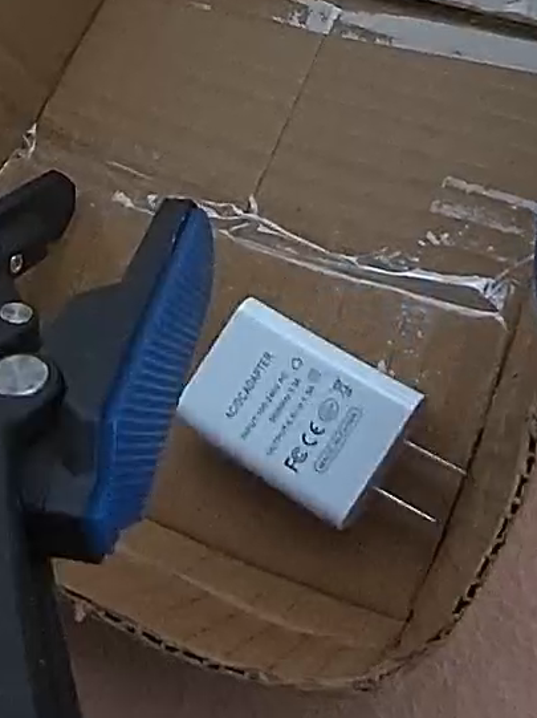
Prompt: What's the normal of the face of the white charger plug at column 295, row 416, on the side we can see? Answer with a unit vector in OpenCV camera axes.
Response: [-0.28, -0.15, -0.95]

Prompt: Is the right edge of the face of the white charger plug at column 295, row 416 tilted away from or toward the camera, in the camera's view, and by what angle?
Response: 15° toward the camera

